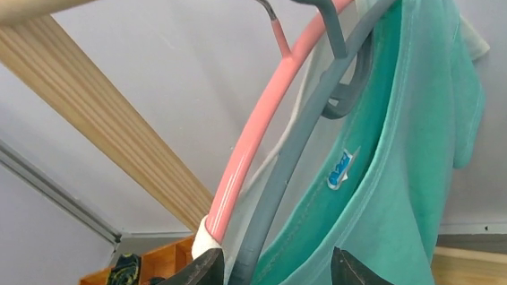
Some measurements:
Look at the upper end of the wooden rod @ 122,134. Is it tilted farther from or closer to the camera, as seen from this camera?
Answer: closer to the camera
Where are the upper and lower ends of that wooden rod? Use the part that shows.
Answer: 9,19 and 206,219
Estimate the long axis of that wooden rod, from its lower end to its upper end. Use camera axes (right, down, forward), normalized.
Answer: [-0.41, -0.67, -0.62]
